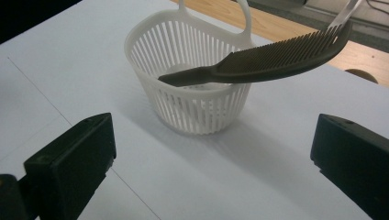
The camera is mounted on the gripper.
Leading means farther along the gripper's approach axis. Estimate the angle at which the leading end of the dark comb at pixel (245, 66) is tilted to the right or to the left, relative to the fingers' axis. to the left by 43 degrees
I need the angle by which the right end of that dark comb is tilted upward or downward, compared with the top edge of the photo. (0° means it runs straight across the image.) upward by 11 degrees
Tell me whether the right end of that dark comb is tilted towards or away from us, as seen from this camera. towards us
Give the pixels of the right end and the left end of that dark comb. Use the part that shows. (353, 44) and (160, 83)
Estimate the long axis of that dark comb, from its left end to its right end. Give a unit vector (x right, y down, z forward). (0.67, -0.01, -0.75)
